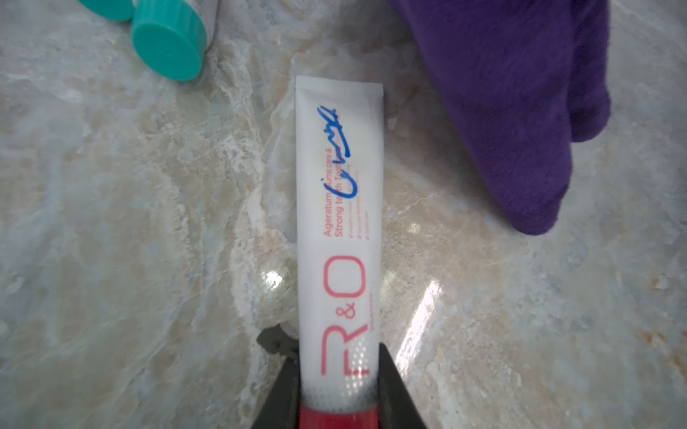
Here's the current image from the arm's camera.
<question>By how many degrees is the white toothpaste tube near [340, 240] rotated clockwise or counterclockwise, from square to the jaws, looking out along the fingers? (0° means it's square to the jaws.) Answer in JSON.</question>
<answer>{"direction": "counterclockwise", "degrees": 1}</answer>
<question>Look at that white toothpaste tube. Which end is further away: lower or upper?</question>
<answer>The upper end.</answer>
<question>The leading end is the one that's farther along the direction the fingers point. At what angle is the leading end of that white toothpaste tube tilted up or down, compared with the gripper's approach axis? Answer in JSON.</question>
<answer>{"direction": "up", "degrees": 52}</answer>
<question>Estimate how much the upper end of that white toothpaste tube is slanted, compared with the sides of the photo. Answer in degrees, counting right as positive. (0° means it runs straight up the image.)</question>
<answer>-1</answer>
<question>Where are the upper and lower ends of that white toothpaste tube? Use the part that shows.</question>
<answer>[337, 75] and [343, 427]</answer>
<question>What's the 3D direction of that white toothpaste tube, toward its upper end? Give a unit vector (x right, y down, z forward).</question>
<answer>(-0.02, -0.98, 0.20)</answer>
